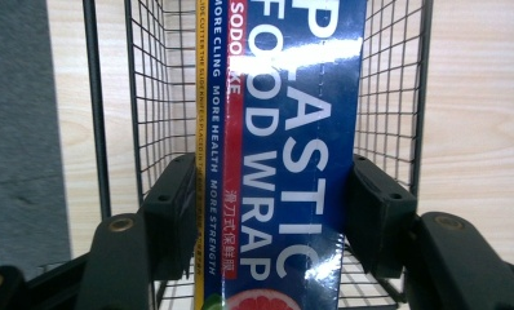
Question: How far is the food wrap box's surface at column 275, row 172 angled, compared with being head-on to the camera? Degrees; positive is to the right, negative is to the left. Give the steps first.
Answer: Normal (right, down, forward): (0.06, 0.10, -0.99)
Result: 7

